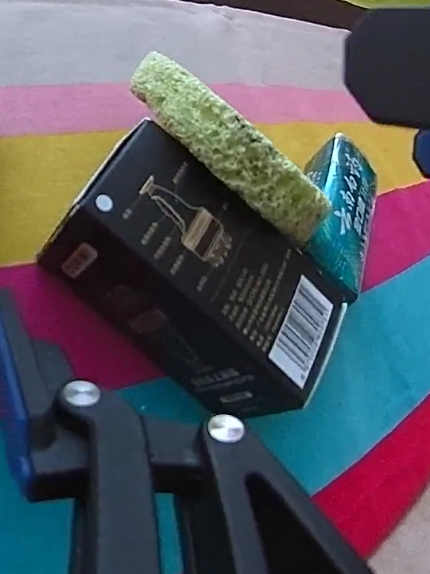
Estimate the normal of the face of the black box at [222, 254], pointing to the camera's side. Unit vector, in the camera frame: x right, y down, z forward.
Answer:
x=0.55, y=-0.27, z=-0.79
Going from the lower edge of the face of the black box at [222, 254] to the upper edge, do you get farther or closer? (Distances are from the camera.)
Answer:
Farther.
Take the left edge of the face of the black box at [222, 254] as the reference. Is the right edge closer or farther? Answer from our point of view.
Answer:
Farther.
